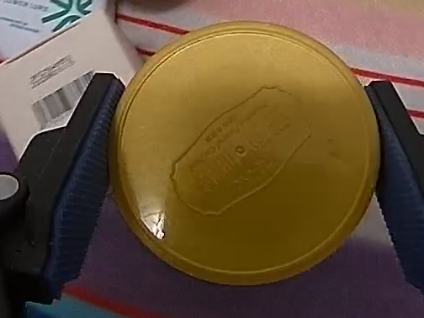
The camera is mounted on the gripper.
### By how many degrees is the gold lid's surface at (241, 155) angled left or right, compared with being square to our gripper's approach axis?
Left by 7 degrees.

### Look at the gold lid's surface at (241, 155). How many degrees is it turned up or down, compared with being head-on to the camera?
Up by 2 degrees.

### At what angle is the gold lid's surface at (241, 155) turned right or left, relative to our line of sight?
Left by 5 degrees.

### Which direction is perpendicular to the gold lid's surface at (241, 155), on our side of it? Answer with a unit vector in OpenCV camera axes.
x=-0.14, y=-0.03, z=-0.99

